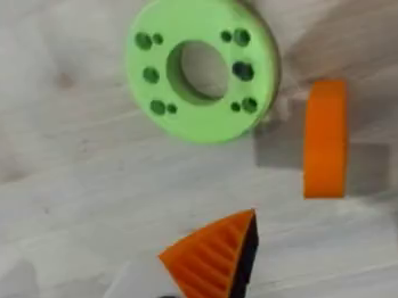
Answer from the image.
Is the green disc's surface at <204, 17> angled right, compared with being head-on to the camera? No.
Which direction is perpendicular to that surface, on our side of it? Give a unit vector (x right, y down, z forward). x=-0.33, y=0.35, z=-0.88
